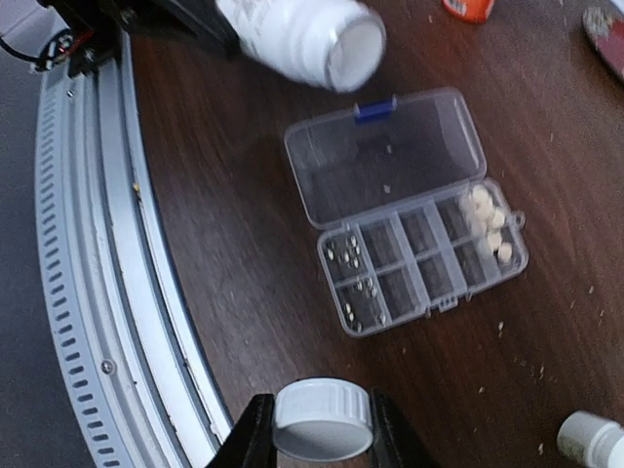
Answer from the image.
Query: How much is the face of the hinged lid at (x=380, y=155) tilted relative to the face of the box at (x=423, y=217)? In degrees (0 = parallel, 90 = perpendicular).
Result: 2 deg
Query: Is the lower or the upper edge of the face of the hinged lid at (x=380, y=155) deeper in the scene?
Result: upper
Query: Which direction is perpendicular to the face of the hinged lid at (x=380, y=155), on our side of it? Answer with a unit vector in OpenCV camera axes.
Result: [-0.06, -0.26, -0.96]
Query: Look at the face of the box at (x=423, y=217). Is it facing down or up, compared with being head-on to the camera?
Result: up
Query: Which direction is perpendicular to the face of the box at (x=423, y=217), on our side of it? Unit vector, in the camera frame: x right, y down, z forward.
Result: [-0.09, -0.30, -0.95]
